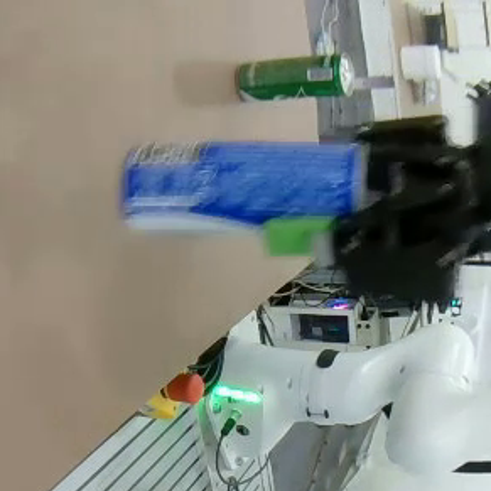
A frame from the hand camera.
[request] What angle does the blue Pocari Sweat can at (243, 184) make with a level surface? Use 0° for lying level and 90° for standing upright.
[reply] 73°
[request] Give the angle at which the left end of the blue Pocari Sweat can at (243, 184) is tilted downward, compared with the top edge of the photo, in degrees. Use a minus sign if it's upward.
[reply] 6
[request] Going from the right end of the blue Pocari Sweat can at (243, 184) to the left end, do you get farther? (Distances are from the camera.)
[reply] Yes
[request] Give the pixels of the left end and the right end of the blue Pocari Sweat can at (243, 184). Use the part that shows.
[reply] (122, 199) and (365, 174)
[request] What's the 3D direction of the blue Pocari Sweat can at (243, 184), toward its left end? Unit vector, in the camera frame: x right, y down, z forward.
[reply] (-0.98, 0.08, 0.17)
